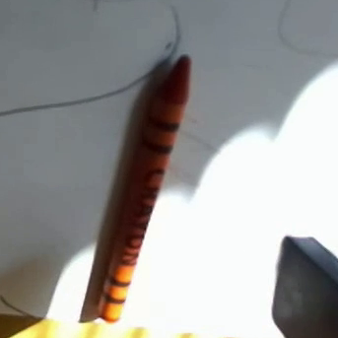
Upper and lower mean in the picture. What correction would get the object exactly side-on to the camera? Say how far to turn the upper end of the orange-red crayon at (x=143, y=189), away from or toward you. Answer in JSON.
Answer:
{"turn": "away", "degrees": 31}
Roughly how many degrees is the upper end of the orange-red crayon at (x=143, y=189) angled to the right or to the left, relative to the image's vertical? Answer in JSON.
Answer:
{"direction": "right", "degrees": 16}
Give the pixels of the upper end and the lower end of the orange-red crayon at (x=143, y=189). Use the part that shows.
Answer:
(x=182, y=54) and (x=106, y=321)
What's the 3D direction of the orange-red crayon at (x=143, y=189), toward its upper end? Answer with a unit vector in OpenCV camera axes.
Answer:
[0.24, -0.85, -0.46]
